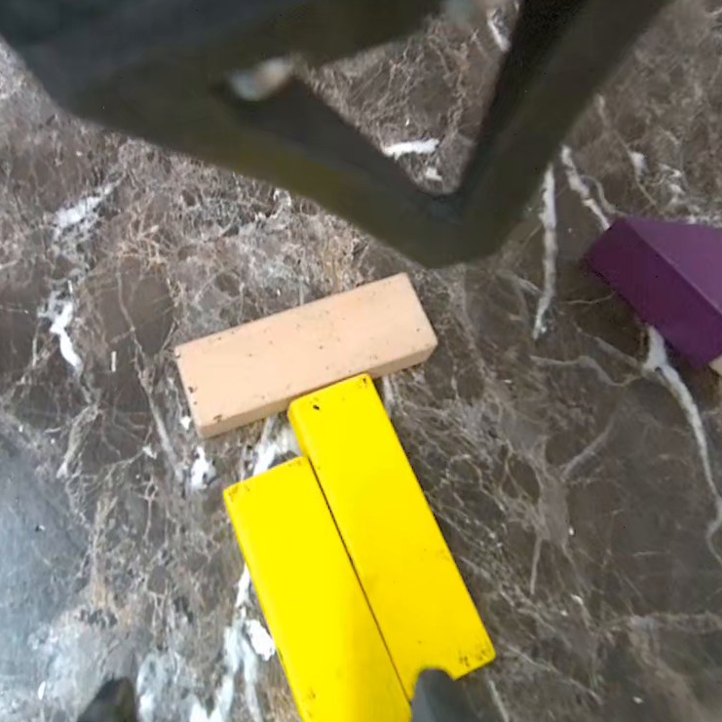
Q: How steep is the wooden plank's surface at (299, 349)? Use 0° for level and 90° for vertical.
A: 0 deg
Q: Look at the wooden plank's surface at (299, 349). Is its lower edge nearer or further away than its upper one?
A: nearer
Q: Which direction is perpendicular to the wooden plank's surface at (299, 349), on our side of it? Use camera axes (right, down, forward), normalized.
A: [0.19, -0.38, -0.91]
